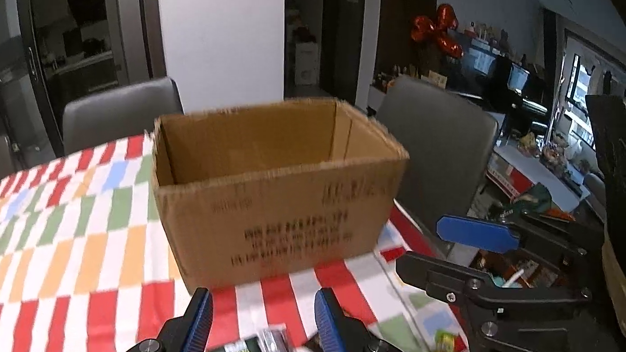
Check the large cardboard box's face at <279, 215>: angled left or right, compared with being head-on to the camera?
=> right
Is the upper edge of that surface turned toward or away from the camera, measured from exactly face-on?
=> toward
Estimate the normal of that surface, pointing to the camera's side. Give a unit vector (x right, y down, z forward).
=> [0.38, 0.58, -0.72]
